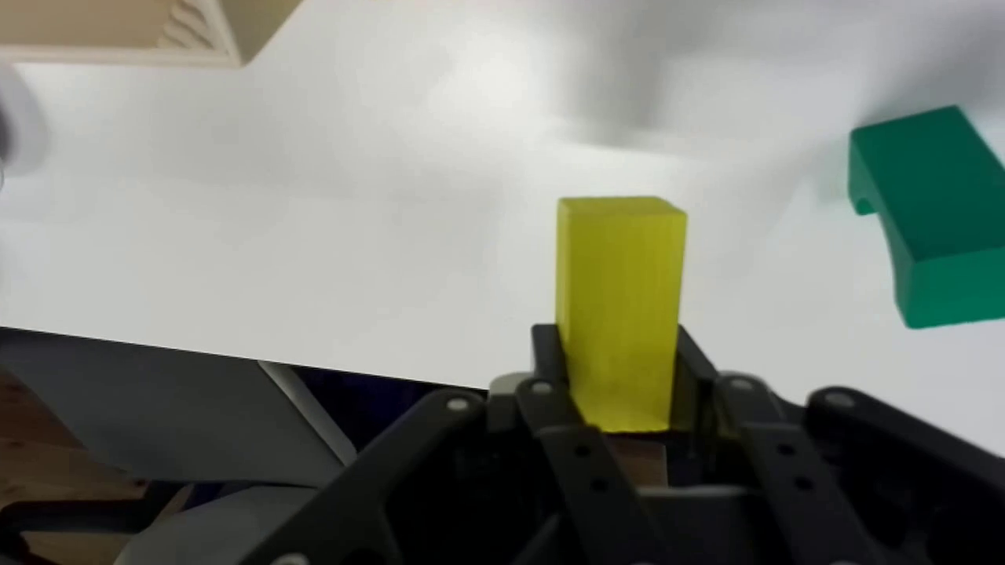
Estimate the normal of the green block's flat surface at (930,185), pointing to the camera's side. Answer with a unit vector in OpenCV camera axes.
[-0.37, -0.64, -0.67]
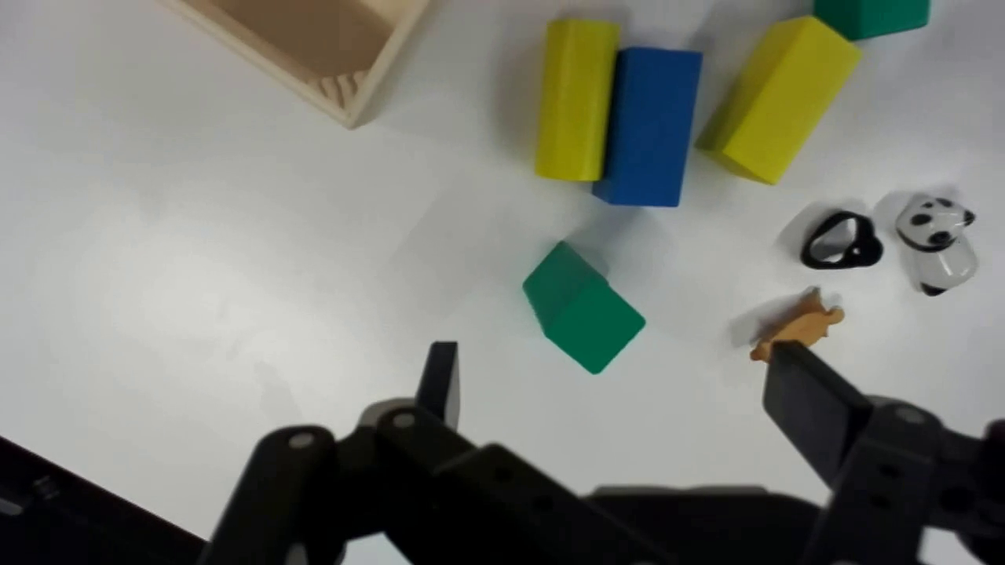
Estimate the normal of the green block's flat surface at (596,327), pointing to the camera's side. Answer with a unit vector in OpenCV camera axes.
[0.08, 0.28, -0.96]
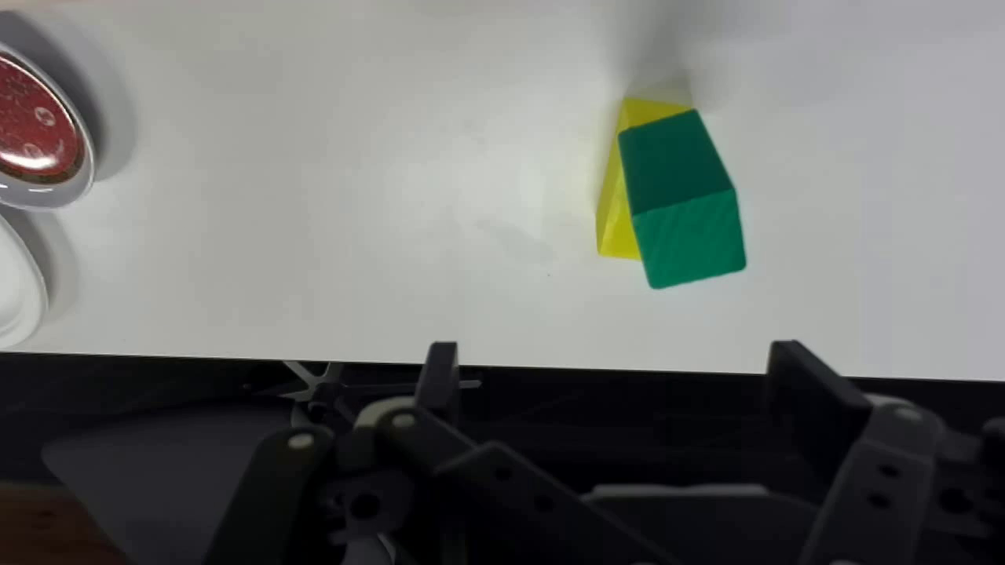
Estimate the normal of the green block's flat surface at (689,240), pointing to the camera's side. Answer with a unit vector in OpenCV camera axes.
[-0.11, 0.59, -0.80]
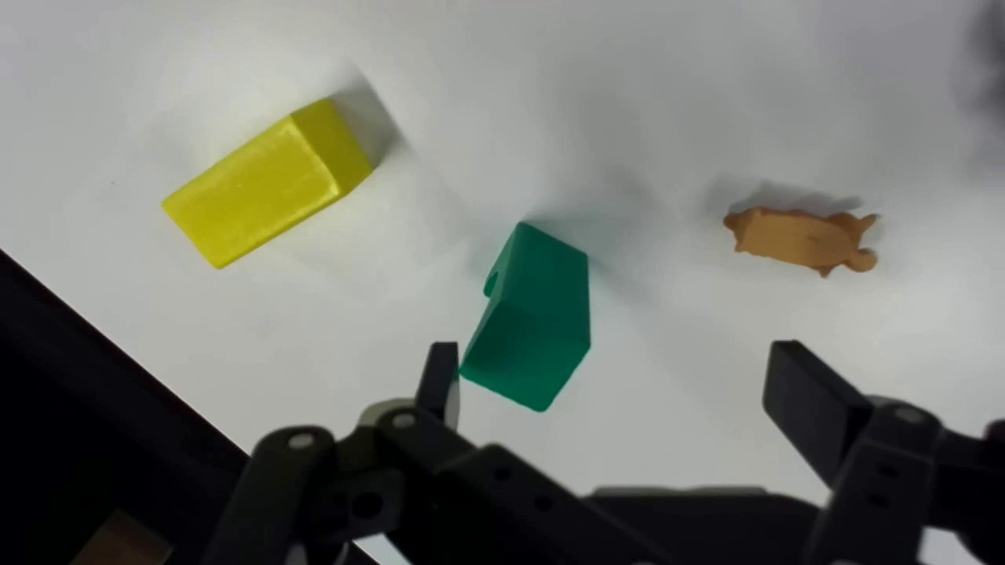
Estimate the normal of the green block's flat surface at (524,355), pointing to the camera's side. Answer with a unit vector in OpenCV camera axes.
[-0.11, 0.39, -0.91]
